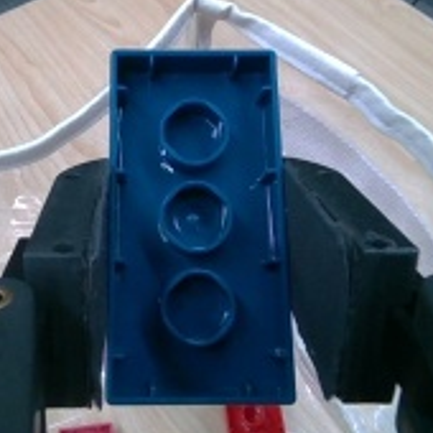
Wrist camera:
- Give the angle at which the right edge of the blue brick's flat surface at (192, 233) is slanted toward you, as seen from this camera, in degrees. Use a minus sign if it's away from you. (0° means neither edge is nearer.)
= -3
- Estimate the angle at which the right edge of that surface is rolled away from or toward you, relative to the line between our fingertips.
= 2 deg toward me
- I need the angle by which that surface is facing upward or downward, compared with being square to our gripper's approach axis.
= 32 deg upward
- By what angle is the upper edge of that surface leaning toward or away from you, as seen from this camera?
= 7 deg away from me
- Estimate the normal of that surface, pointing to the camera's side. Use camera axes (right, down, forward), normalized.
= [0.09, -0.16, -0.98]
